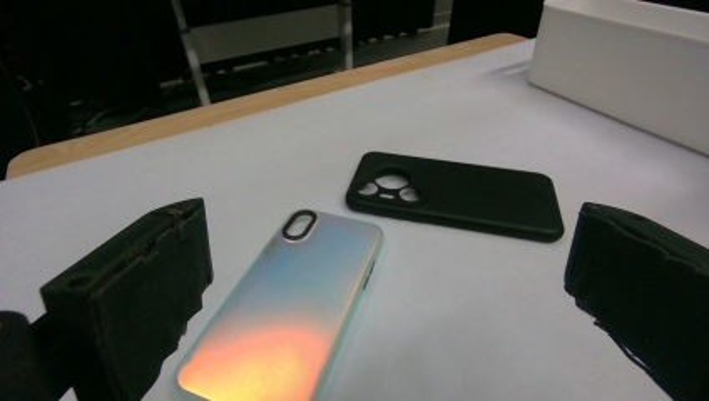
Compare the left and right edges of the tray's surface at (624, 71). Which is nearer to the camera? Right.
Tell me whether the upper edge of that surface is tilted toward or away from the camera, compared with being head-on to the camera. Toward.
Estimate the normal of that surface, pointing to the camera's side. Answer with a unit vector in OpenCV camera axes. [-0.84, 0.40, -0.36]
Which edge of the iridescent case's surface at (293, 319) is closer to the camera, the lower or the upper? Lower.
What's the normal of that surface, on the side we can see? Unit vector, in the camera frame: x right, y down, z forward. [0.01, -0.74, -0.67]
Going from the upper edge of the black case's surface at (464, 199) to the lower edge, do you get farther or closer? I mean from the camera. Closer.
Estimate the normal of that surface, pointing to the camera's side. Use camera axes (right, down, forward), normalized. [-0.01, -0.75, -0.66]
